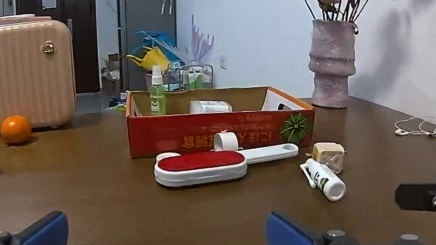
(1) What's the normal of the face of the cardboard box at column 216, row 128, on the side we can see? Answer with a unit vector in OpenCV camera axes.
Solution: [0.24, 0.32, -0.92]
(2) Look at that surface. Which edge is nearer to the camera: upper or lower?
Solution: upper
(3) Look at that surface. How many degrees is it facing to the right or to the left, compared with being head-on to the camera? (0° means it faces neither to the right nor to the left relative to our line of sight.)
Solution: 14° right
